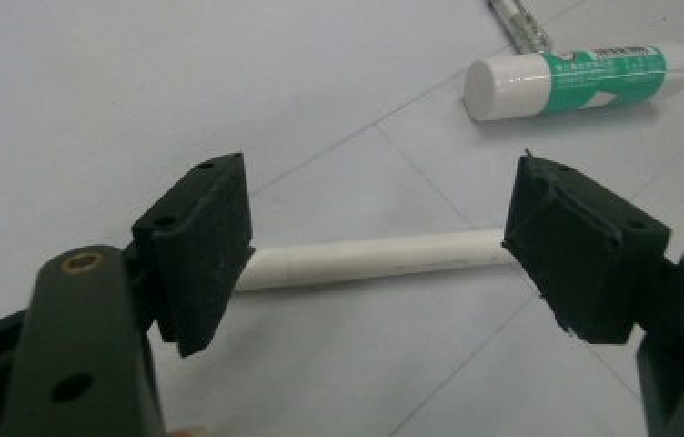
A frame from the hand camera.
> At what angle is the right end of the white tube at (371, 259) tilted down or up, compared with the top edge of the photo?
up by 6°
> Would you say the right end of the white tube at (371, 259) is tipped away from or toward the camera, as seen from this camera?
away
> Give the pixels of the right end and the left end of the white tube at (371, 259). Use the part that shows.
(510, 245) and (236, 272)
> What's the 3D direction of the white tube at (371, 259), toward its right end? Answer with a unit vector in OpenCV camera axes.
[0.99, -0.08, 0.14]
